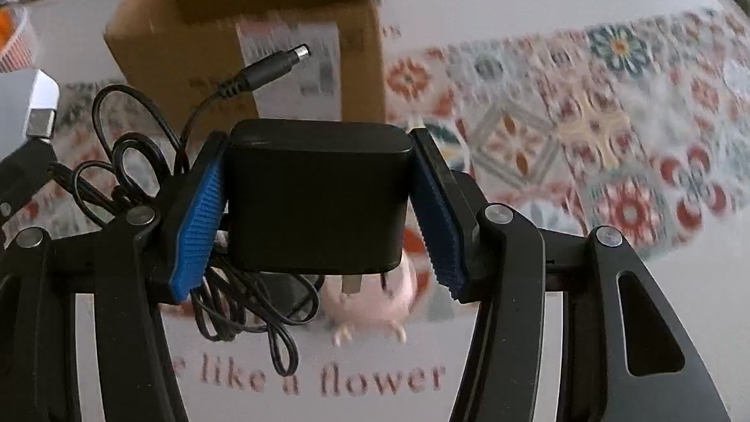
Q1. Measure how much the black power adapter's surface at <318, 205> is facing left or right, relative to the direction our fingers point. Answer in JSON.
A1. {"direction": "left", "degrees": 1}

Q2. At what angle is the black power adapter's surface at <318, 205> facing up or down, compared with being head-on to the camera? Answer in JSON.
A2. {"direction": "down", "degrees": 21}

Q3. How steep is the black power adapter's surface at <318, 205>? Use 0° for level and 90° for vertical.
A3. 47 deg

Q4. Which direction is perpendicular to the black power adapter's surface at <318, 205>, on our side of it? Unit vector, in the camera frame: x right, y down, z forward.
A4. (0.14, 0.37, -0.92)

